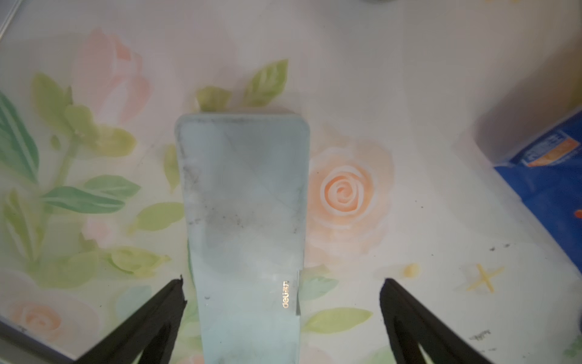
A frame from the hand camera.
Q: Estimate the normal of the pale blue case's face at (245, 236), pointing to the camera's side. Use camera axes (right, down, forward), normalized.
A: (0.07, 0.31, -0.95)
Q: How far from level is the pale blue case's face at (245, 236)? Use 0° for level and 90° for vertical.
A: 1 degree
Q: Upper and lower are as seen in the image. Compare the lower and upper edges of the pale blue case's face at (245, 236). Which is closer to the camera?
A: the upper edge
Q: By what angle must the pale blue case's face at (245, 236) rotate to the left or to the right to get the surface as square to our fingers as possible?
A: turn it to the left by 2 degrees
